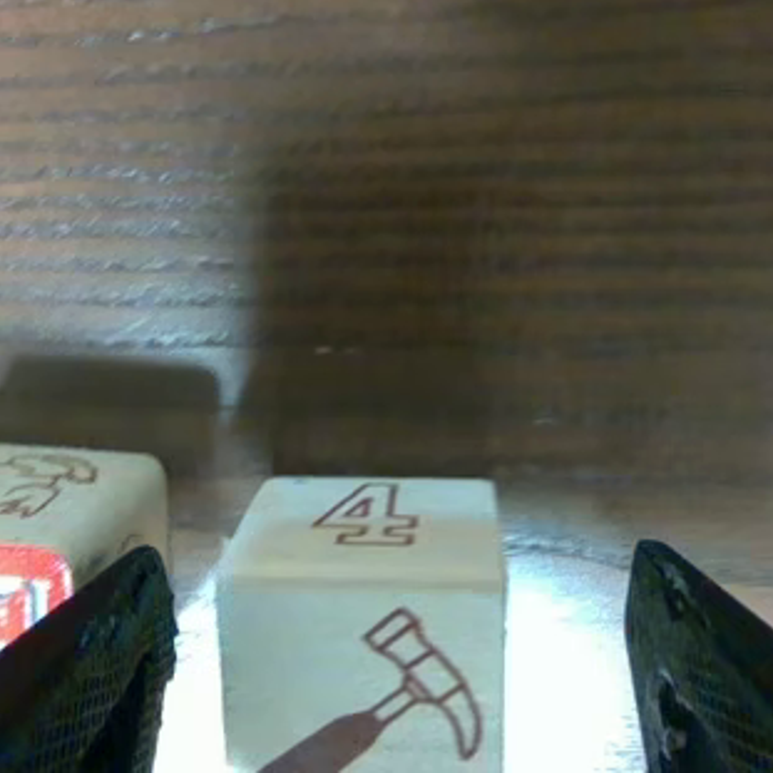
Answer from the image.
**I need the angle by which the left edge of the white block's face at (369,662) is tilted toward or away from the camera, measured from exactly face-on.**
7 deg away

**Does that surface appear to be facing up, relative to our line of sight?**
nope

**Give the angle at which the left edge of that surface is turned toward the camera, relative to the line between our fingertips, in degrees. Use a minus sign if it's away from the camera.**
-5

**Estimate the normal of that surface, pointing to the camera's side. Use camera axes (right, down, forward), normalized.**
(-0.09, 0.21, -0.97)

